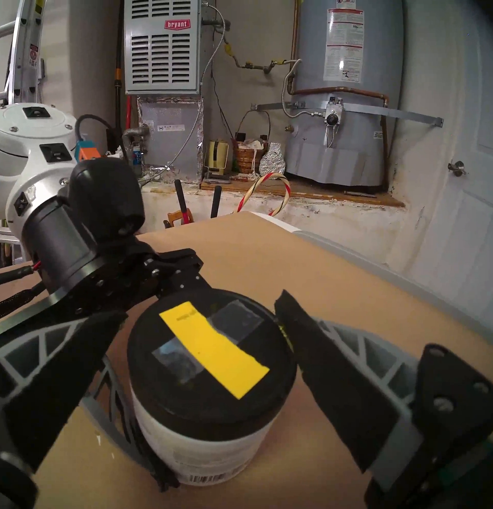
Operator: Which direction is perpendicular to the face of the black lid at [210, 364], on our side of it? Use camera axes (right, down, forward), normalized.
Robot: [0.18, -0.80, -0.58]
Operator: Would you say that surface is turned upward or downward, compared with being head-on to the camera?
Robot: up
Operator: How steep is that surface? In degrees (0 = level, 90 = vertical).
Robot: 6°
